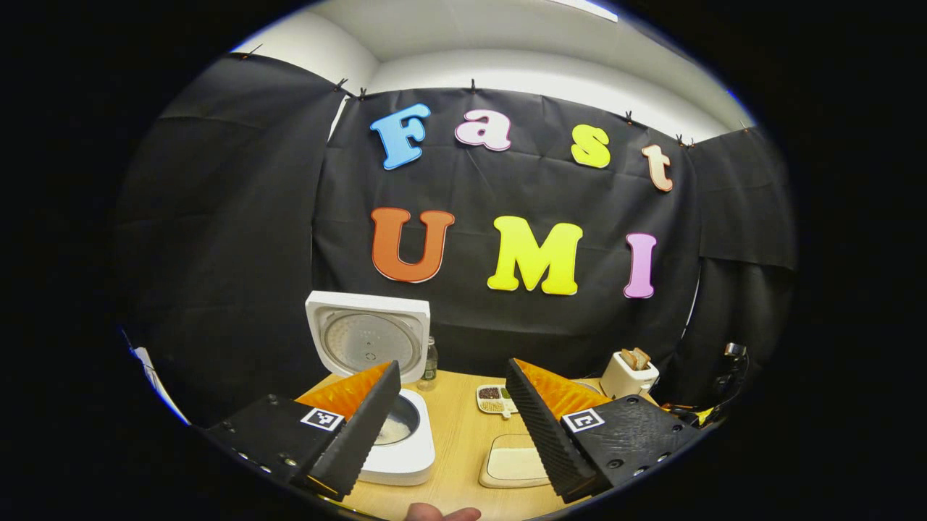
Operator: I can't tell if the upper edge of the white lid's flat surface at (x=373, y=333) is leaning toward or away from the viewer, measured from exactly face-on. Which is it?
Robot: Toward
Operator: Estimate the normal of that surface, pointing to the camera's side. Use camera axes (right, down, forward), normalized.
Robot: [0.17, 0.34, -0.93]
